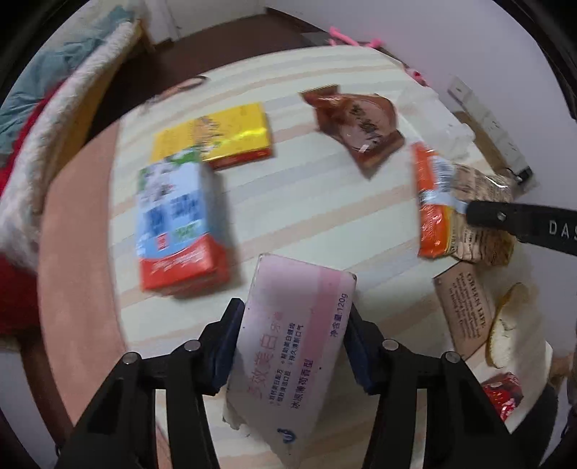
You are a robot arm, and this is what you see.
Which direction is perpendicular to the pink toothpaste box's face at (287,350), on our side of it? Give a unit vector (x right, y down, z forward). (-0.01, -0.37, -0.93)
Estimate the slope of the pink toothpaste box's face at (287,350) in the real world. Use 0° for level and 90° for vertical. 4 degrees
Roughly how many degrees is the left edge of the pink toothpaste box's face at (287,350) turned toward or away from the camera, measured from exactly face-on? Away from the camera by 1 degree
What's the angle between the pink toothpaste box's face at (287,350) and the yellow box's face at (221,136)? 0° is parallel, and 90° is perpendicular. 6 degrees
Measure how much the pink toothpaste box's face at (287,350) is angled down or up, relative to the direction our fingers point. Up by 34 degrees
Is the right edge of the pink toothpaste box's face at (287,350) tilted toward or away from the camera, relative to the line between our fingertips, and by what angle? Toward the camera by 1 degree
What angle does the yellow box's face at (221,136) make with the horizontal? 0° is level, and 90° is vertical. 3 degrees
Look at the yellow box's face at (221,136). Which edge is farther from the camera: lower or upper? The upper edge
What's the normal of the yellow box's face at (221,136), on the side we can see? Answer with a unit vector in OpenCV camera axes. (-0.03, -0.26, -0.96)
